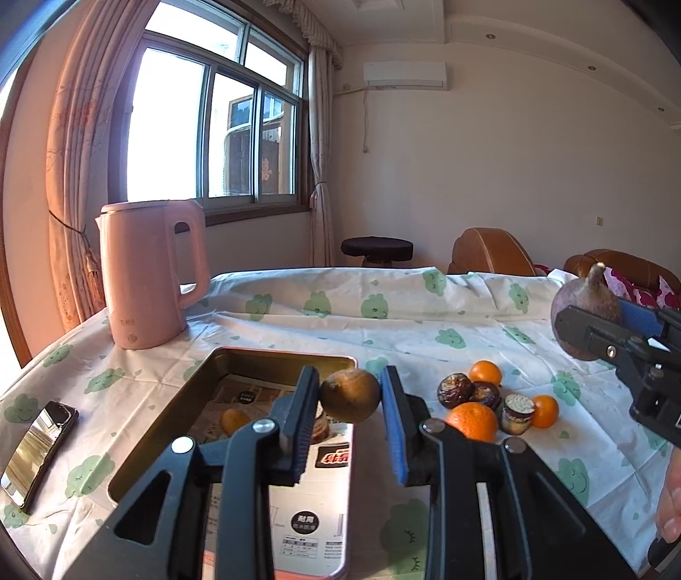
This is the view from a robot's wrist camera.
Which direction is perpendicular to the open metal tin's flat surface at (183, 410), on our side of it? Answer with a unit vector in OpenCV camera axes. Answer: (0.99, 0.11, -0.06)
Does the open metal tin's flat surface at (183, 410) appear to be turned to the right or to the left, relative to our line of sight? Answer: Right.
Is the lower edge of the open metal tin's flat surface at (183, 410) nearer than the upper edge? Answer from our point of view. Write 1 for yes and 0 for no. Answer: 0
